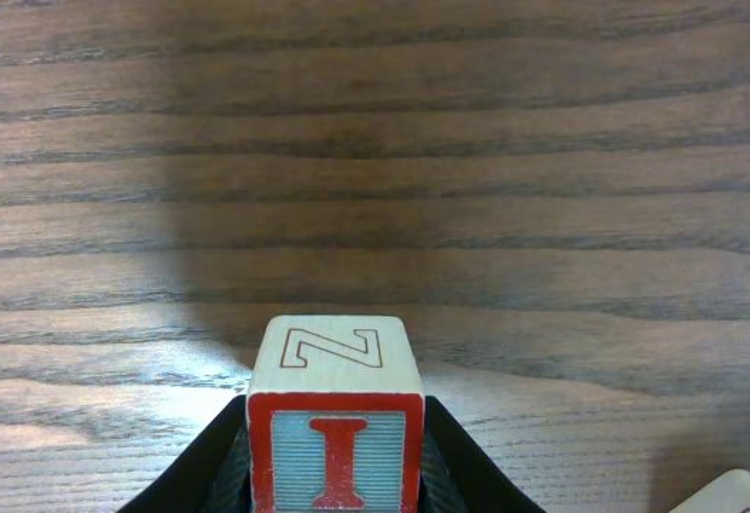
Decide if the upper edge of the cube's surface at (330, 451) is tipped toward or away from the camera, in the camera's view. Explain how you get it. Normal (right, down, forward): (0.09, 0.18, -0.98)
Result: toward
